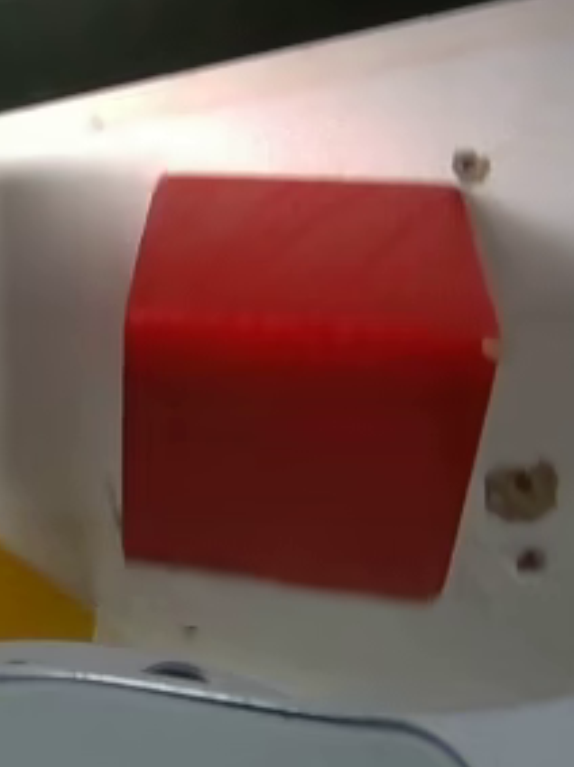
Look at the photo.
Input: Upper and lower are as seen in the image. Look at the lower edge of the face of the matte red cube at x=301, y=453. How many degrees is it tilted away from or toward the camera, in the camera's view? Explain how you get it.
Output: Normal (right, down, forward): x=-0.02, y=0.54, z=-0.84
Result: away by 36°
